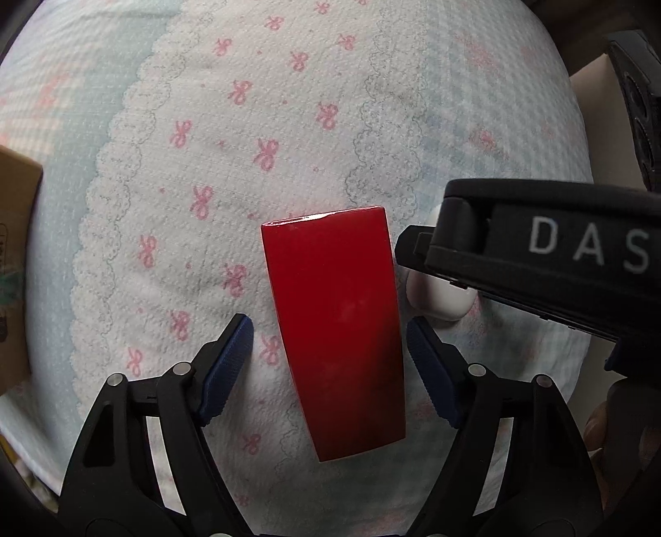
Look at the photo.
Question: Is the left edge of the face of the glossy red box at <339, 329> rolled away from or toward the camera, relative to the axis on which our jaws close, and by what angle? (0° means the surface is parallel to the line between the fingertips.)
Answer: 9° toward the camera.

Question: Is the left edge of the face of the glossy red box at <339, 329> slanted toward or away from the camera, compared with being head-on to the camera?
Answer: Toward the camera.

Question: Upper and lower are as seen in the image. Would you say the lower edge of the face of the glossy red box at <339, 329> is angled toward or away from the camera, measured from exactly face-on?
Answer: Away from the camera.

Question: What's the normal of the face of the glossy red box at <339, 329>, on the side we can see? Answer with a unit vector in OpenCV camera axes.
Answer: (0.16, 0.08, -0.98)

